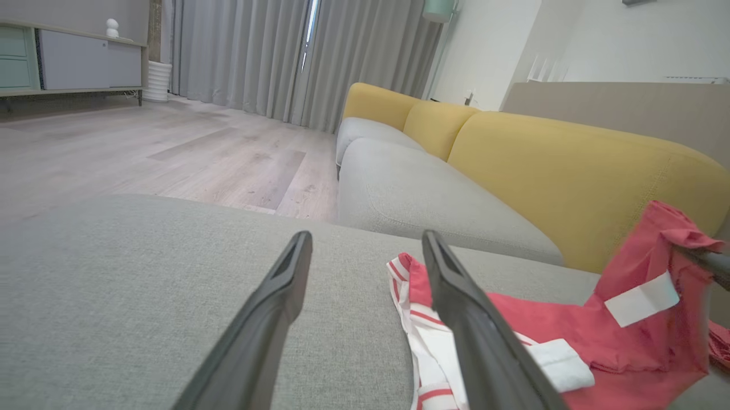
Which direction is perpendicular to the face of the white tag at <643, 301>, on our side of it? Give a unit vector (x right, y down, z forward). x=-0.68, y=-0.16, z=-0.72
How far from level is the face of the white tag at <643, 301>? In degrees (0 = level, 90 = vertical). 77 degrees.
